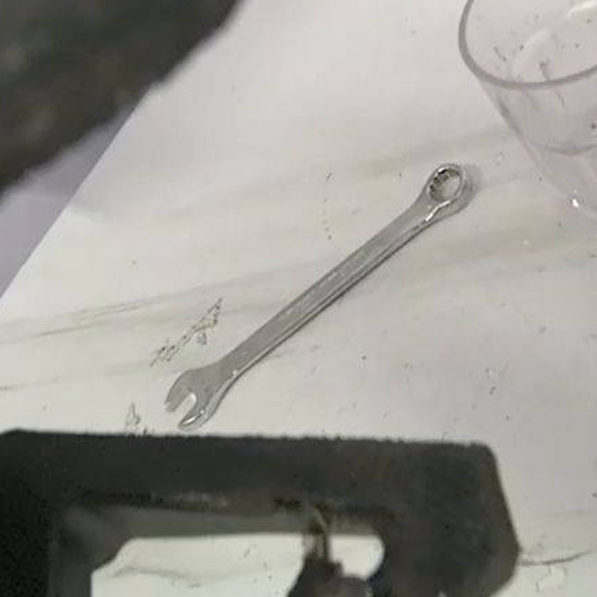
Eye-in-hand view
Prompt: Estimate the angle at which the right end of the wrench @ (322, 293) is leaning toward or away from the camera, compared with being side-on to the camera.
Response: toward by 7°

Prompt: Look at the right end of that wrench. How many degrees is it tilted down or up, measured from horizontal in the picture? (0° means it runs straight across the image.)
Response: up by 39°

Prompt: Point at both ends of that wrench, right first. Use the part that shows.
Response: (471, 174) and (171, 415)

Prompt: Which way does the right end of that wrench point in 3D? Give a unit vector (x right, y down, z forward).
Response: (0.79, -0.59, -0.15)

